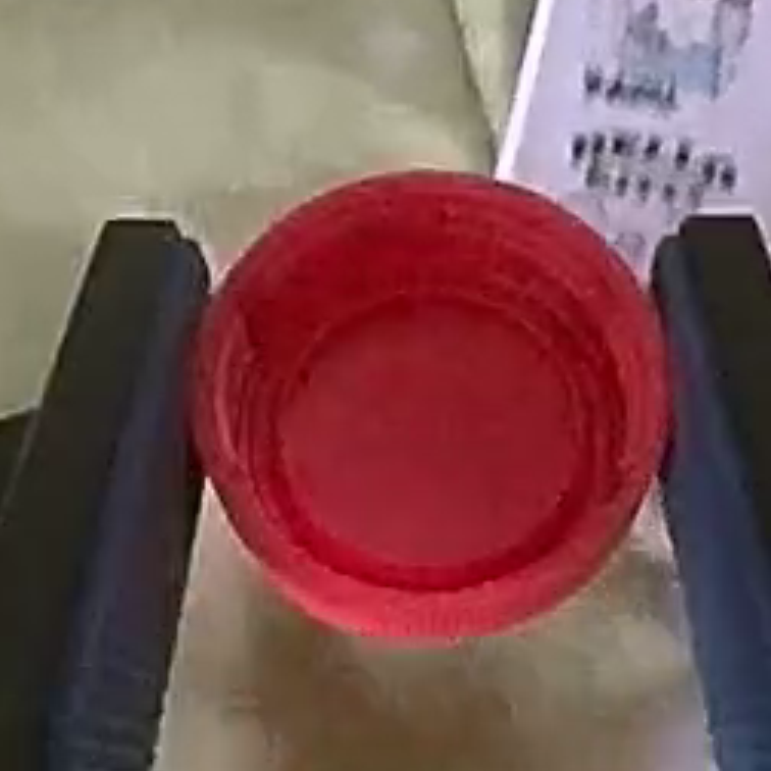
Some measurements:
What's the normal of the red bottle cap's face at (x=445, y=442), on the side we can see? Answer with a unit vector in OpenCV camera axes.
(0.09, -0.21, -0.97)
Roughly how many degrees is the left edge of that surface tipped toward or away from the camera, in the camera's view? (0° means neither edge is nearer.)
7 degrees toward the camera.
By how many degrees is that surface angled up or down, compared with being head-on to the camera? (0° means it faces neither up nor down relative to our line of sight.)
10 degrees up.
